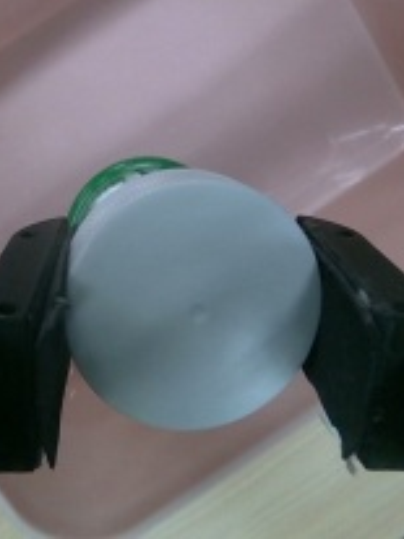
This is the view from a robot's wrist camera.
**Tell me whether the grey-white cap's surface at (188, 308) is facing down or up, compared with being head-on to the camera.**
down

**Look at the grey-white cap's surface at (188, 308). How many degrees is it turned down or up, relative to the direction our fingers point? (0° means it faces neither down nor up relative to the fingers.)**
up by 11 degrees

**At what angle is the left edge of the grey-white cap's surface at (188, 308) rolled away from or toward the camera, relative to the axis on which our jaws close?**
toward by 3 degrees

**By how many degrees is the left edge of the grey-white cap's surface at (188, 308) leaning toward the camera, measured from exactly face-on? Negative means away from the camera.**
9

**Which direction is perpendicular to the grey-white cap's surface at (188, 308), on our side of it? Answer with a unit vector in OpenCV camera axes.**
(0.18, 0.19, -0.96)

